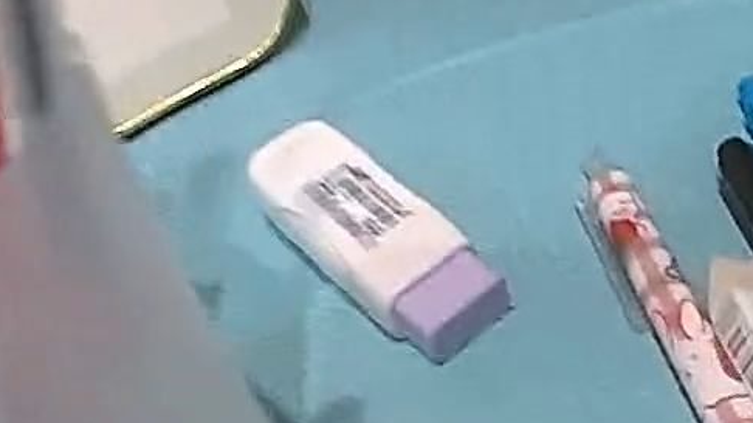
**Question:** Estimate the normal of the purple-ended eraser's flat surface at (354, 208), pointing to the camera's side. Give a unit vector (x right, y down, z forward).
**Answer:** (-0.25, -0.69, -0.68)

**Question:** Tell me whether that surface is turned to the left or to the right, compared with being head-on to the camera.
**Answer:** left

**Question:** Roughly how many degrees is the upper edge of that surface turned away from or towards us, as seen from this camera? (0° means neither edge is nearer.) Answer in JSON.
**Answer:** {"direction": "away", "degrees": 46}

